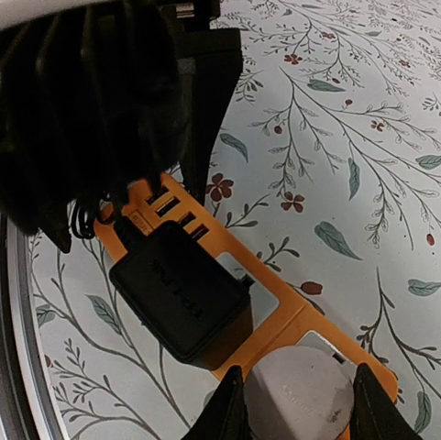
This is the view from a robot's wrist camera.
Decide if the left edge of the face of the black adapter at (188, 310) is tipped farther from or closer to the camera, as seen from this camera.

farther

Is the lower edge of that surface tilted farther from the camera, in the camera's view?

no

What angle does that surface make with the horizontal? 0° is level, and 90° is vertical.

1°

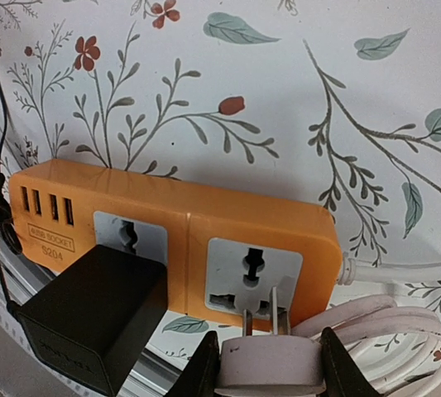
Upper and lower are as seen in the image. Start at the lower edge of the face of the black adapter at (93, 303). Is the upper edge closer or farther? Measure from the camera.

farther

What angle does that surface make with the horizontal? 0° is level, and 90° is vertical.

90°

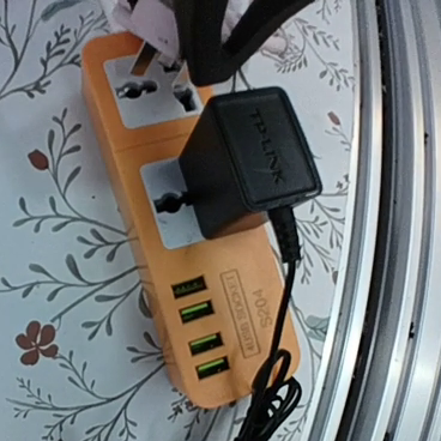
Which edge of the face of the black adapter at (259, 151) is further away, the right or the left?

right

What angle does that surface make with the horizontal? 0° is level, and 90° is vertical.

1°

